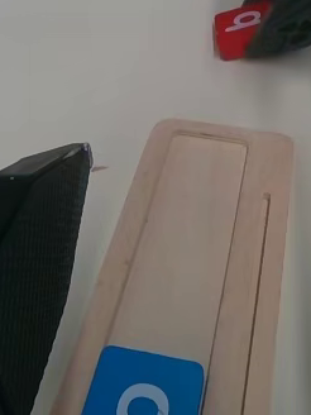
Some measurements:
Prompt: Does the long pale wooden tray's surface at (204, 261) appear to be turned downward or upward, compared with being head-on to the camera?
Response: up

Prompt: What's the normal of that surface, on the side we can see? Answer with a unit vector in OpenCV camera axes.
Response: (-0.09, -0.57, -0.82)

